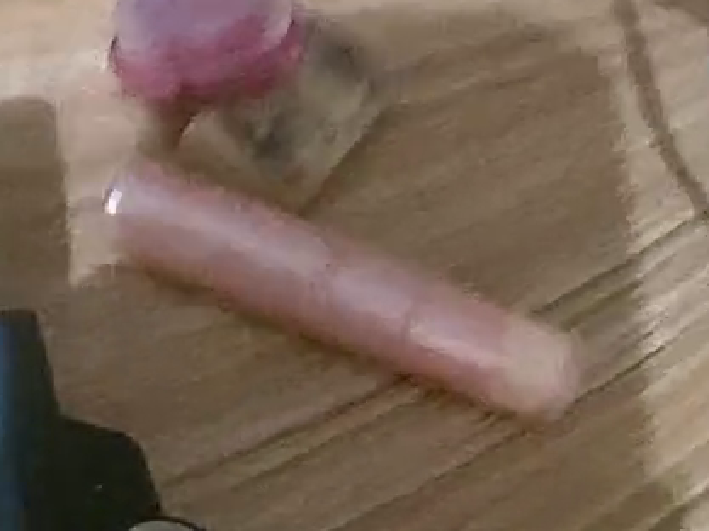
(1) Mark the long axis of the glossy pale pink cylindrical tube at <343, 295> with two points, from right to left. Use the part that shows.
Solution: <578, 392> and <106, 194>
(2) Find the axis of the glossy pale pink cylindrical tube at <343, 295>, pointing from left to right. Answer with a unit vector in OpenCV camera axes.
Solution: (0.91, 0.38, 0.15)
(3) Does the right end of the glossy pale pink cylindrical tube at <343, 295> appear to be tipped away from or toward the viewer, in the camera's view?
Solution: away
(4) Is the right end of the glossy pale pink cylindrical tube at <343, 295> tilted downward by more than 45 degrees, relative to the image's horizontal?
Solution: nope
